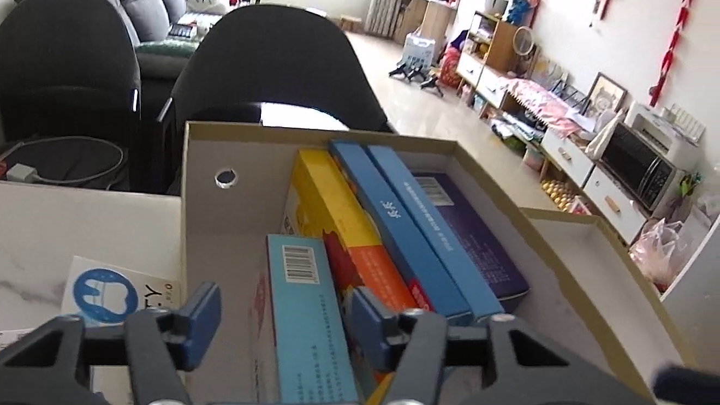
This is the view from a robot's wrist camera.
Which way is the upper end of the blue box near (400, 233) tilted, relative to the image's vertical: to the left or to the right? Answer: left
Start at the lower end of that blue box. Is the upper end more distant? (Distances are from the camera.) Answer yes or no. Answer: yes
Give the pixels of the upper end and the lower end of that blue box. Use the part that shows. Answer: (338, 137) and (457, 330)
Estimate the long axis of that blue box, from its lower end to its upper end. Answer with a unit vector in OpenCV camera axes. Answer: (-0.36, -0.62, 0.70)
